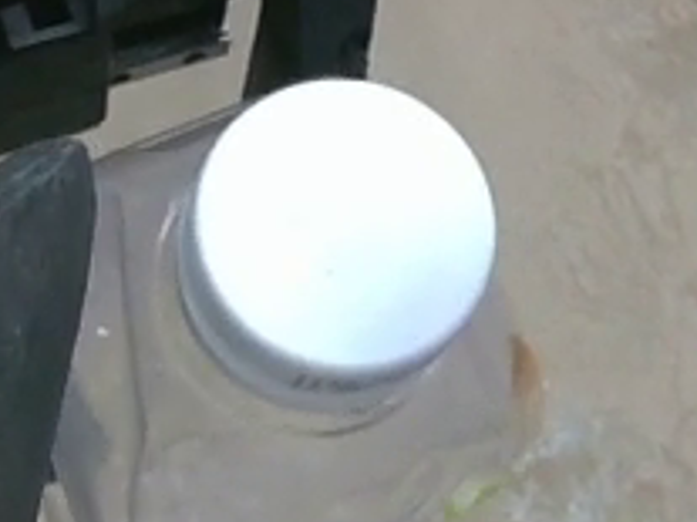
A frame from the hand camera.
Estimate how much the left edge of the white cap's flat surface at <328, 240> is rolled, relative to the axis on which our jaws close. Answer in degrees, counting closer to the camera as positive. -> 13
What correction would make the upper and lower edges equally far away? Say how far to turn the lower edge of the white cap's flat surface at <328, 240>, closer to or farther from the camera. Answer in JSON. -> {"turn": "farther", "degrees": 16}
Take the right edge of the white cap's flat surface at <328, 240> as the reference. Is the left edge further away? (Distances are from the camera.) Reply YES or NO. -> NO
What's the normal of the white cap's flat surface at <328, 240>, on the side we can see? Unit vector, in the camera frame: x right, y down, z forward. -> [0.18, -0.26, -0.95]
